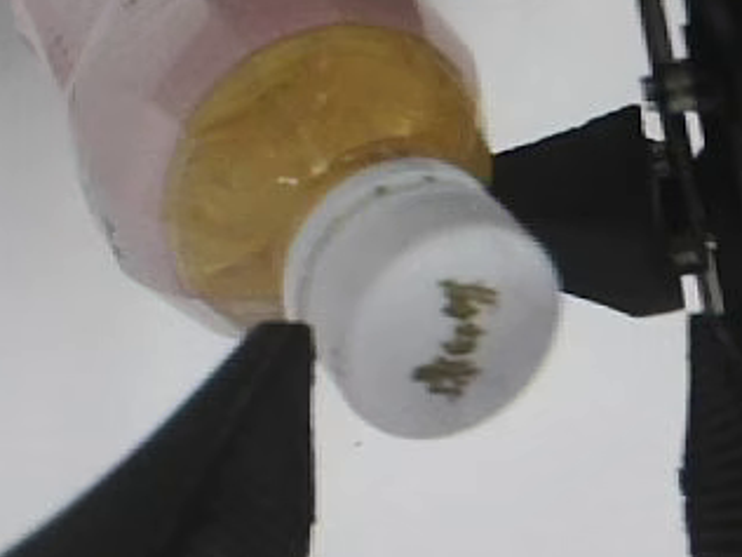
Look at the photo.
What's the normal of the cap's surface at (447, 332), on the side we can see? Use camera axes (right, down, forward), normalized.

(0.34, 0.42, -0.84)

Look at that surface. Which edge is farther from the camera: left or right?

Right.

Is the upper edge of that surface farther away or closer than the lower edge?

Closer.

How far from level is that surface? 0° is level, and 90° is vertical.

7°.

